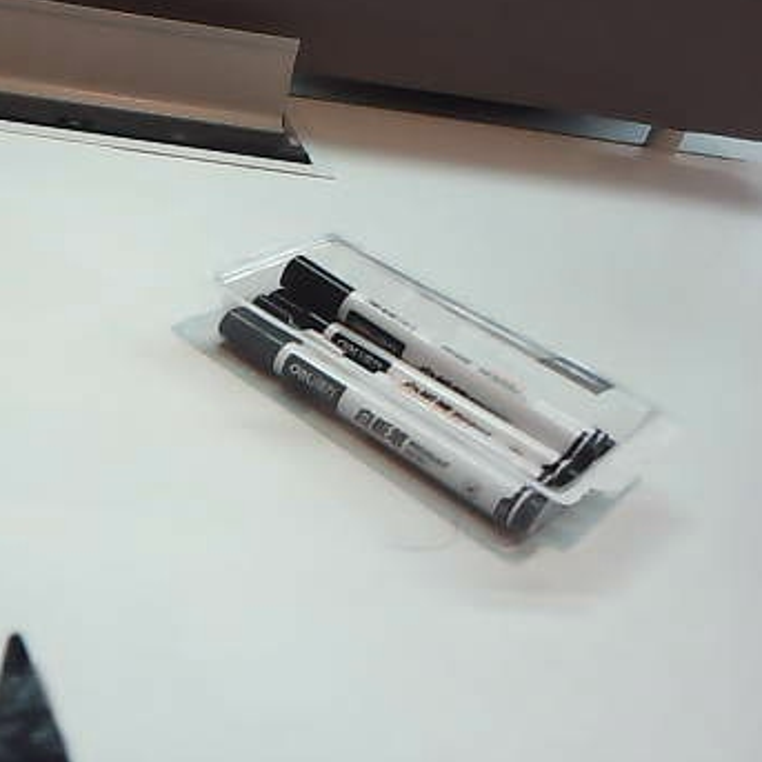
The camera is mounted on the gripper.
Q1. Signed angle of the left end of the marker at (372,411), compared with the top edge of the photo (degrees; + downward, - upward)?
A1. -33

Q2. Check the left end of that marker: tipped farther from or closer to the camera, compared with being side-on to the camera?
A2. Farther from the camera

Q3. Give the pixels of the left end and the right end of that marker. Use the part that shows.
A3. (225,314) and (537,520)

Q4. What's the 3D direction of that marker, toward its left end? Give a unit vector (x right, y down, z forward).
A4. x=-0.79, y=-0.51, z=0.34

